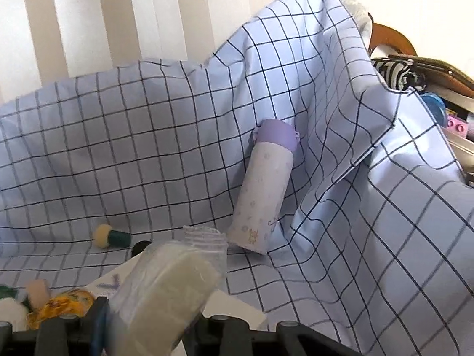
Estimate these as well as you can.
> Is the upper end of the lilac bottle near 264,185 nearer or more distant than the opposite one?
More distant
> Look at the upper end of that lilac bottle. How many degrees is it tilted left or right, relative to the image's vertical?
Right by 16°
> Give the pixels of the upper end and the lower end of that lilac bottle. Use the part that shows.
281,120 and 244,248
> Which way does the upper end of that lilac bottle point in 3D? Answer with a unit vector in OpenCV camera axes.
[0.29, -0.92, 0.25]
